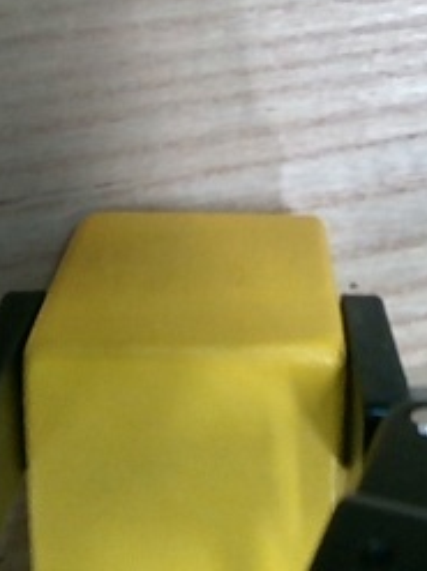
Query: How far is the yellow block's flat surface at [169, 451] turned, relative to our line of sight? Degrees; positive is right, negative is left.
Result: -3
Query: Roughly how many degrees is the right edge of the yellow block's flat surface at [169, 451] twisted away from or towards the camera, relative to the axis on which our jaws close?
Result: away from the camera by 1°
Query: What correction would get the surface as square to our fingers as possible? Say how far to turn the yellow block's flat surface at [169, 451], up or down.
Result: turn it up by 3°
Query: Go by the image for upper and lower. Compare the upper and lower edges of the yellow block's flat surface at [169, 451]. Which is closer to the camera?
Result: the upper edge
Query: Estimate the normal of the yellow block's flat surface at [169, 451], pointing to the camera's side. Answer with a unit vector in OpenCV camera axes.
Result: [-0.01, 0.44, -0.90]
